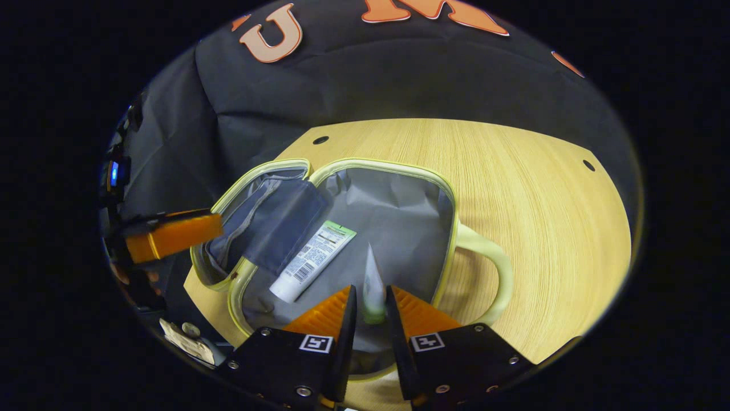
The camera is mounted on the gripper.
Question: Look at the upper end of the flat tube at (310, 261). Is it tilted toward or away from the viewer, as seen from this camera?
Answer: Away.

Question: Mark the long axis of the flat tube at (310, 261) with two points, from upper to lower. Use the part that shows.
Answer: (343, 223) and (279, 298)

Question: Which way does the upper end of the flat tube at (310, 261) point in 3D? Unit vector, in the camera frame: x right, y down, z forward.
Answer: (0.50, -0.66, 0.55)

